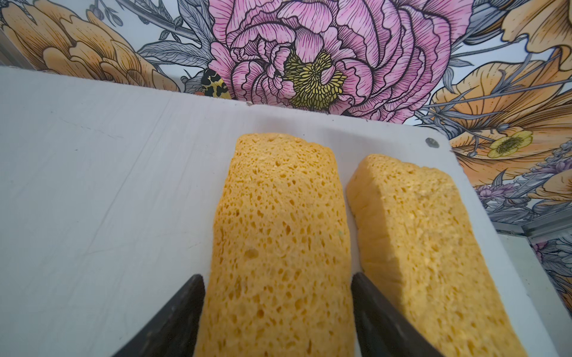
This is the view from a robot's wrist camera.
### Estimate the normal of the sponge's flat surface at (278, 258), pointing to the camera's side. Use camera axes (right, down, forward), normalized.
x=0.15, y=-0.54, z=-0.83

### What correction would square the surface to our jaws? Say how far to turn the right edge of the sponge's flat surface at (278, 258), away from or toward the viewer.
turn it toward the viewer by 7°

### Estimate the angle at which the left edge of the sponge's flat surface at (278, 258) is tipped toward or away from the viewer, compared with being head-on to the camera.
toward by 7°

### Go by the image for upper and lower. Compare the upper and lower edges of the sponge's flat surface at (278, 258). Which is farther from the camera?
upper

